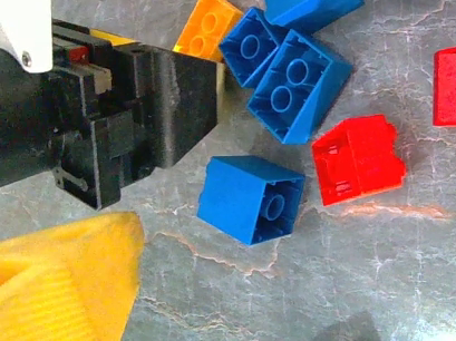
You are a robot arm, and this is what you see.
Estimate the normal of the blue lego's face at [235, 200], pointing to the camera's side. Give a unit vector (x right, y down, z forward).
[-0.74, 0.06, -0.67]
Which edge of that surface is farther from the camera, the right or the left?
left
